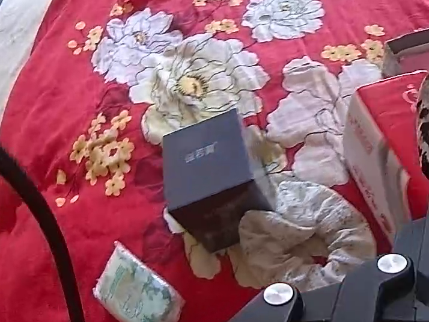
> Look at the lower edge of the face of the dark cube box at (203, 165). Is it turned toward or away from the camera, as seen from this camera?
toward the camera
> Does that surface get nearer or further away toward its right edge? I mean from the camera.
nearer
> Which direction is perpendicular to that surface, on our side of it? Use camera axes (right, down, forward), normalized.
x=-0.38, y=-0.57, z=-0.73
